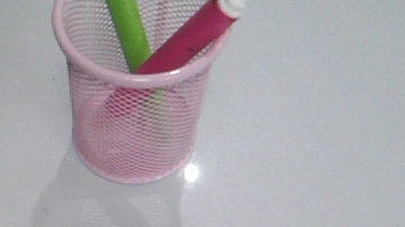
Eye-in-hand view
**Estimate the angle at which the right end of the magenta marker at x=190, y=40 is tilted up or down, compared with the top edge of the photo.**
Up by 34°

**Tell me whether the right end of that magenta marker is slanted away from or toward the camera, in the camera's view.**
Toward

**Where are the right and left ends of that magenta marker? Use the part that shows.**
x=245, y=3 and x=139, y=75

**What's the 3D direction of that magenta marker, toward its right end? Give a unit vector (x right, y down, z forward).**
x=0.76, y=-0.39, z=-0.52

